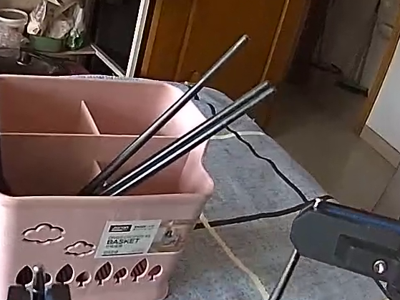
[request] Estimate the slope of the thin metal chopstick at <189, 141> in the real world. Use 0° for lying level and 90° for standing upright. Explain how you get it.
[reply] Ends: left <103, 197>; right <272, 85>
Axis, right to left (right, down, forward): (-0.82, 0.52, 0.25)
Up: (0.32, -0.82, -0.48)
Result: 54 deg.
